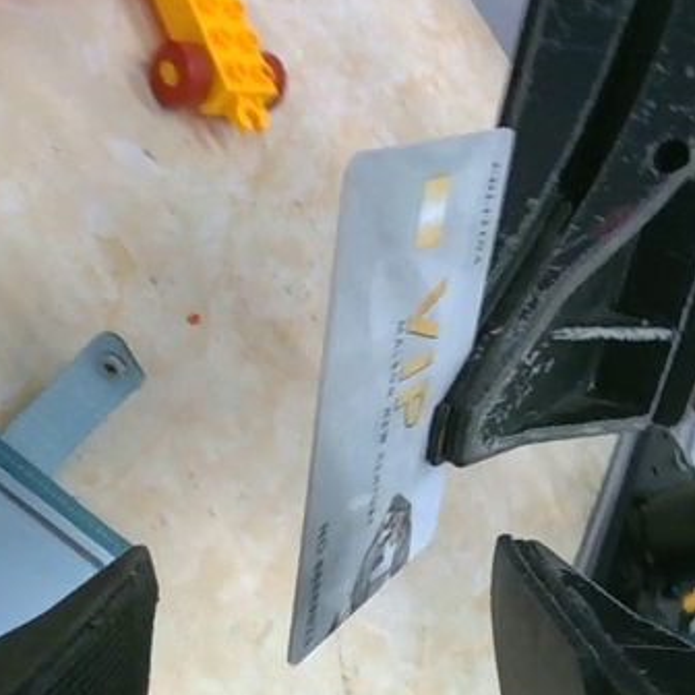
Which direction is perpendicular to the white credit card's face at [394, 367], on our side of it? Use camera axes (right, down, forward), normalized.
(0.84, 0.27, -0.48)
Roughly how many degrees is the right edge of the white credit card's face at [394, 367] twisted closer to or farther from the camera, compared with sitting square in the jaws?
56 degrees farther from the camera
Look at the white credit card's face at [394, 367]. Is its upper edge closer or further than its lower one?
closer
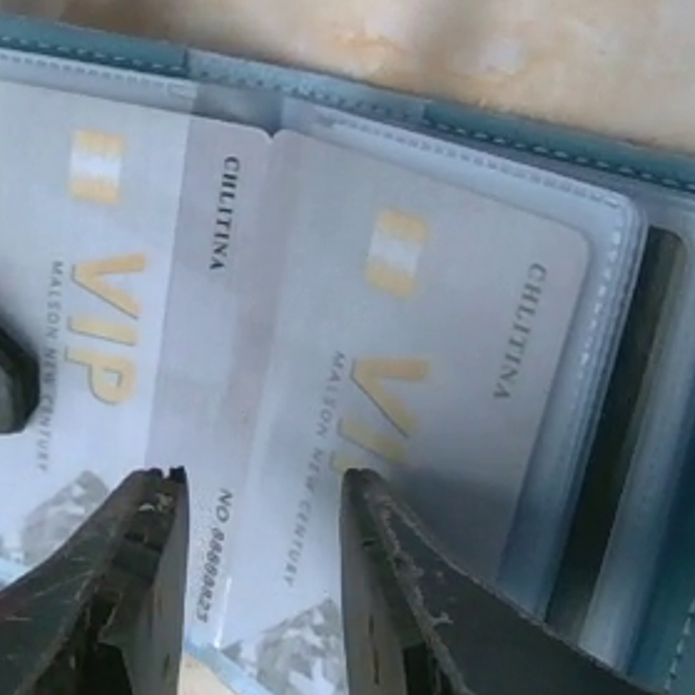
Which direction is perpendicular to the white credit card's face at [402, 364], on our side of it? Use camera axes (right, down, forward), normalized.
(-0.60, 0.14, -0.79)
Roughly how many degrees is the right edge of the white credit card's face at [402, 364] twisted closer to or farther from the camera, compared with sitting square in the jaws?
41 degrees closer to the camera
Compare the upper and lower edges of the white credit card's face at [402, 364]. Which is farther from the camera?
the lower edge
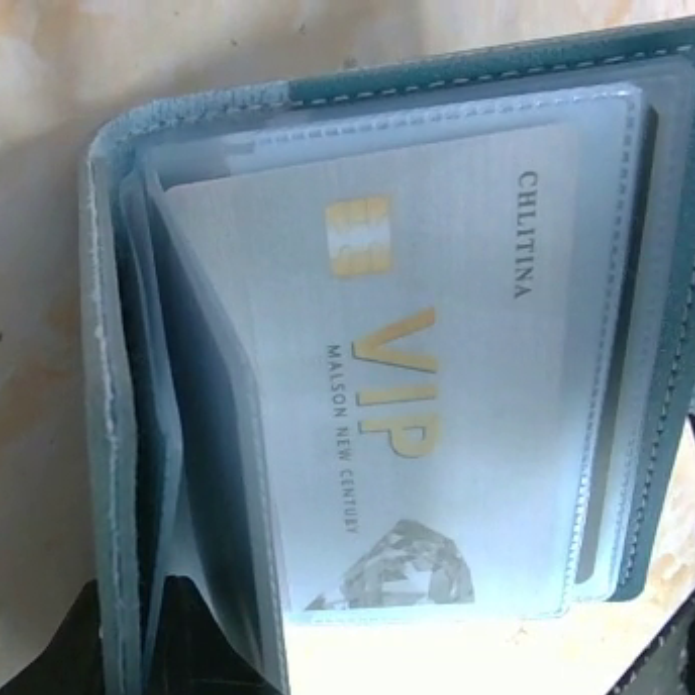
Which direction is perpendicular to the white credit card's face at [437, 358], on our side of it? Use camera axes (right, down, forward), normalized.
(0.13, 0.47, -0.87)
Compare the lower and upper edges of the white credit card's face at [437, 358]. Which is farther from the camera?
the lower edge
